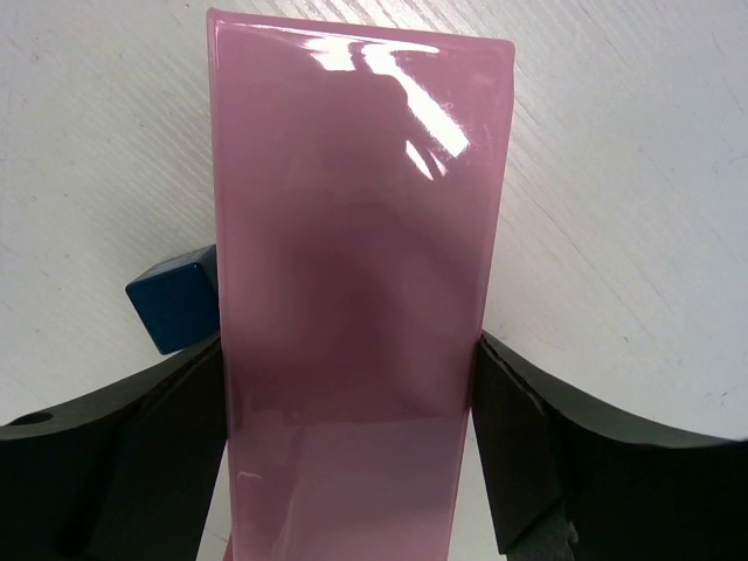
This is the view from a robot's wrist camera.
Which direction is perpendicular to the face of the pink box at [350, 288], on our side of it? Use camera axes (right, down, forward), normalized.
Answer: x=0.09, y=0.32, z=-0.94
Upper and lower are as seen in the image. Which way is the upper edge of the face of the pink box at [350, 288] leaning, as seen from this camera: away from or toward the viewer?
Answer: toward the viewer
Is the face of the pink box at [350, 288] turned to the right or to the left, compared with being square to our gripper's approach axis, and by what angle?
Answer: to the right by 6°
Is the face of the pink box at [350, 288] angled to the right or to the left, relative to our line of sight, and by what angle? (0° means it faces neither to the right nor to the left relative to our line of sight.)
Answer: to the right by 3°
